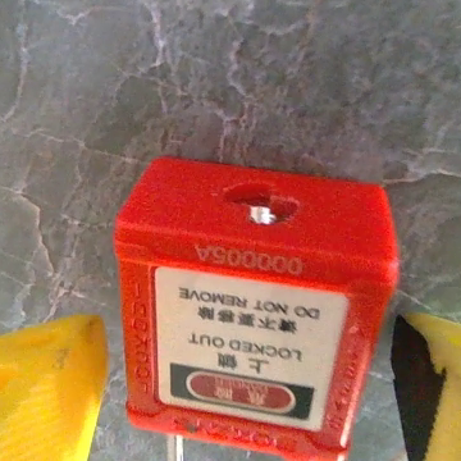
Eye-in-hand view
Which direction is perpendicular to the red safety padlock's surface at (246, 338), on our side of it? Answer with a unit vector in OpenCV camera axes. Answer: x=-0.17, y=0.58, z=-0.79
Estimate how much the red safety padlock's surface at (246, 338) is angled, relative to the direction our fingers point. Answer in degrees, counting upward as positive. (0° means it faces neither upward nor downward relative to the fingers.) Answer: -2
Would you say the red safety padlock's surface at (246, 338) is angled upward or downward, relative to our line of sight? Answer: Down.
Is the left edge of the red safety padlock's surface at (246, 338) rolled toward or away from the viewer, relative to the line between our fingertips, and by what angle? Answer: Away by 8 degrees.
